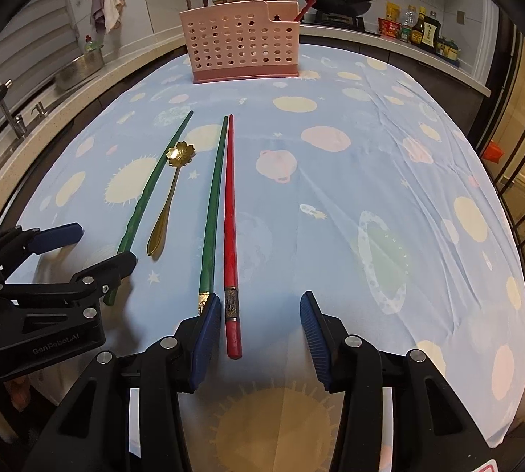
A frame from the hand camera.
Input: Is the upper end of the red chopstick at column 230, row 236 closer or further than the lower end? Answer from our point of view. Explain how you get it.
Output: Ends: upper column 231, row 114; lower column 235, row 359
Axis, lower to upper (right, down, forward): x=-0.09, y=-0.84, z=0.53
Result: further
